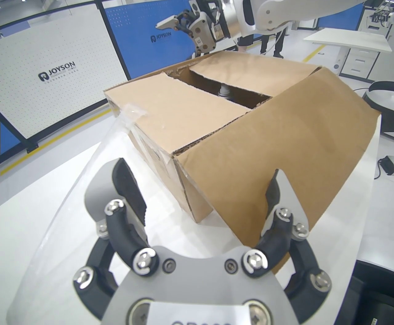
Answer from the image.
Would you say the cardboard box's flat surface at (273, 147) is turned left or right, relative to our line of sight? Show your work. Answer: Normal (right, down, forward): x=0.16, y=-0.31, z=-0.94
Result: right
